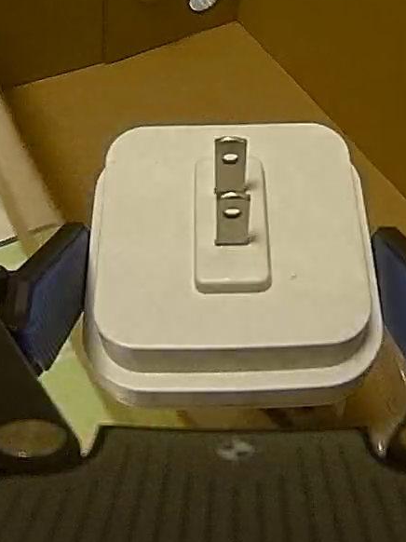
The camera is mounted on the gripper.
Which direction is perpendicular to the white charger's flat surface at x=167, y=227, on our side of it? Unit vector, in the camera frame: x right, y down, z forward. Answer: x=-0.03, y=-0.48, z=-0.88
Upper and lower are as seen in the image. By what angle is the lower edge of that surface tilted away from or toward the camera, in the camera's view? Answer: 32 degrees toward
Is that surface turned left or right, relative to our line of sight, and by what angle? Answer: 5 degrees left
